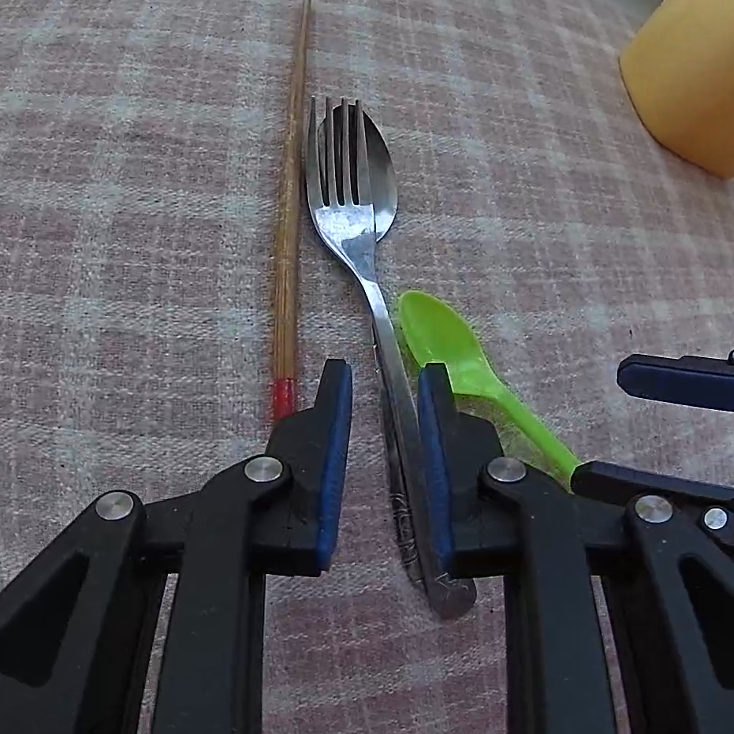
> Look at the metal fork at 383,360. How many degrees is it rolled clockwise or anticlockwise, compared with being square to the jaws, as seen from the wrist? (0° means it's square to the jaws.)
Anticlockwise by 15 degrees
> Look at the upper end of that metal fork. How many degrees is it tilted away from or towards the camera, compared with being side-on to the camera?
Away by 7 degrees
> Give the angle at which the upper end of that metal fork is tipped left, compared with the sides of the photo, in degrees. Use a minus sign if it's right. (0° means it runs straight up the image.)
13
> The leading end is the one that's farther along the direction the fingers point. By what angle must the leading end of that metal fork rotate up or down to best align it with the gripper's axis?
Turn it down by 56 degrees
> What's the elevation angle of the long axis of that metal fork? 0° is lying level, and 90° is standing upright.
2 degrees
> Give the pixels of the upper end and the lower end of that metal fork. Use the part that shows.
324,95 and 446,619
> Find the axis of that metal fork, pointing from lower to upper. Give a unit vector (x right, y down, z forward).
(-0.22, -0.97, 0.09)
